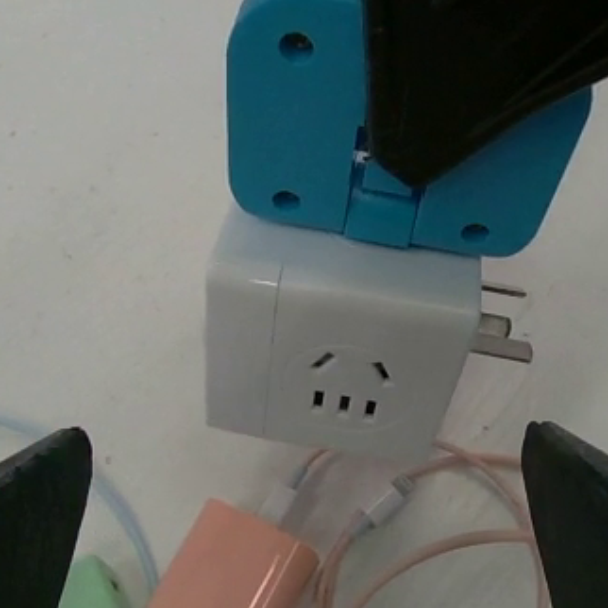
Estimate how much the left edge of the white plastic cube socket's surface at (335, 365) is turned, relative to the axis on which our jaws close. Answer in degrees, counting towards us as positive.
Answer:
-7
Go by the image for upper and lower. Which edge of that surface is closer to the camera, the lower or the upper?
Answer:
upper
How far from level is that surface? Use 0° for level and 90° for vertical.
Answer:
75°
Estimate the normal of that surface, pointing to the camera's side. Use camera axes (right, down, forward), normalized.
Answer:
x=-0.15, y=0.67, z=-0.73
